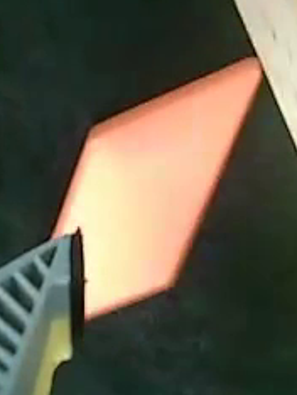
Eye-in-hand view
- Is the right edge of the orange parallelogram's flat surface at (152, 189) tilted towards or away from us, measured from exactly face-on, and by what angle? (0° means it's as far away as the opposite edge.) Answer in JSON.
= {"direction": "away", "degrees": 1}
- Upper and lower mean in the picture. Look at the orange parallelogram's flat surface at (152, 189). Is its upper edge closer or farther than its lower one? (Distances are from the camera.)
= Closer
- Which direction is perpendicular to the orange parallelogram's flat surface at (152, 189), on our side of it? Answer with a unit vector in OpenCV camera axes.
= x=0.01, y=0.44, z=-0.90
